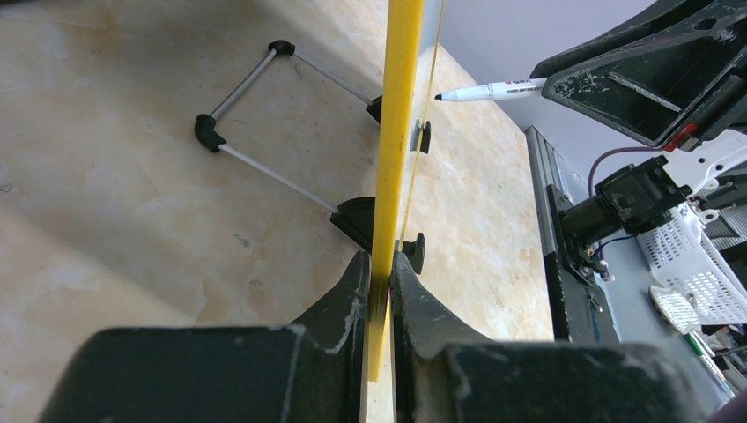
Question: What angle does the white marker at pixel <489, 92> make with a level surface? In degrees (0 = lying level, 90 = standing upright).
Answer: 43 degrees

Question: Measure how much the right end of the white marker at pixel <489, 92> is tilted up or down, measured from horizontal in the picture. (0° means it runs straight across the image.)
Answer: 6 degrees up

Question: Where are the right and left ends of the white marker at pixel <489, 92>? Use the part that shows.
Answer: <546, 86> and <435, 98>

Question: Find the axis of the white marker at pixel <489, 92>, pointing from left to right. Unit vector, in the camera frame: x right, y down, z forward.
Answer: x=0.99, y=-0.11, z=-0.01

